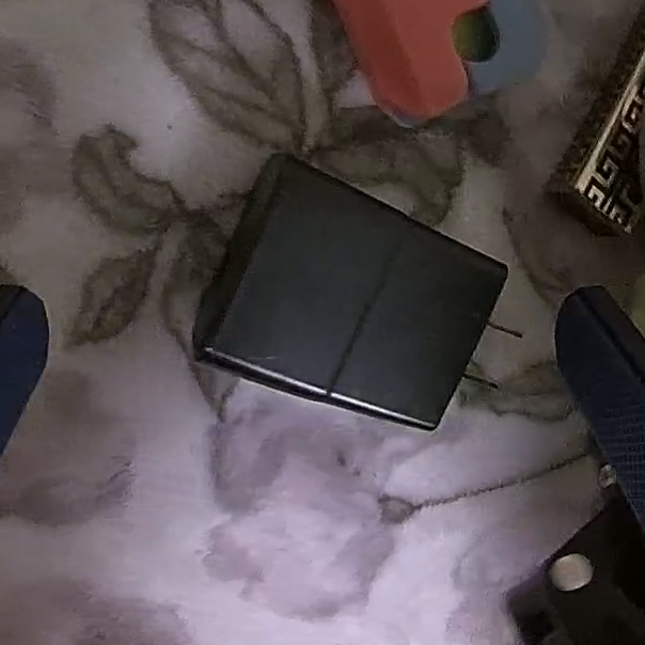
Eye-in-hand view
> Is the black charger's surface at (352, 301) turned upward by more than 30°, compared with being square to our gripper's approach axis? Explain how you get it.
Normal (right, down, forward): [0.24, 0.23, -0.94]
Fingers: [-0.05, -0.56, 0.83]
Result: Nope
